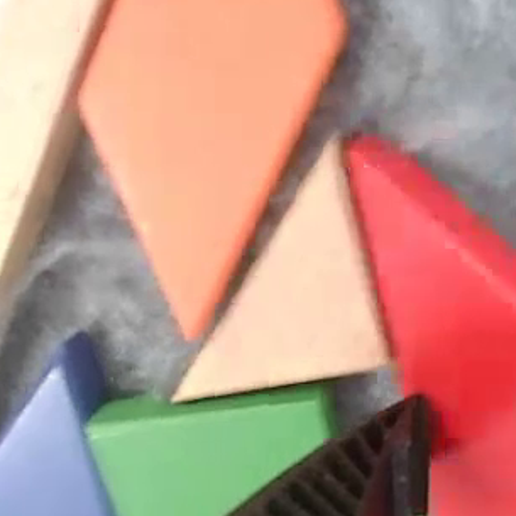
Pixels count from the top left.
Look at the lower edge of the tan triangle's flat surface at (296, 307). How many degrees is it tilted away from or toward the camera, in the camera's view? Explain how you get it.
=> Normal (right, down, forward): (-0.23, 0.31, -0.92)
Result: 22 degrees away from the camera
